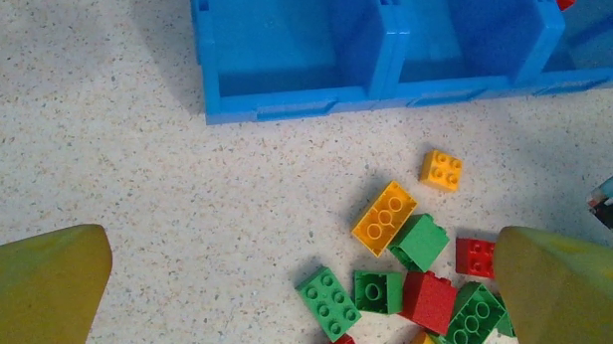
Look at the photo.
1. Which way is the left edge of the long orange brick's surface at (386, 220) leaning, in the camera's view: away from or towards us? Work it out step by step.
Normal (right, down, forward): (0.17, -0.19, -0.97)
Result: towards us
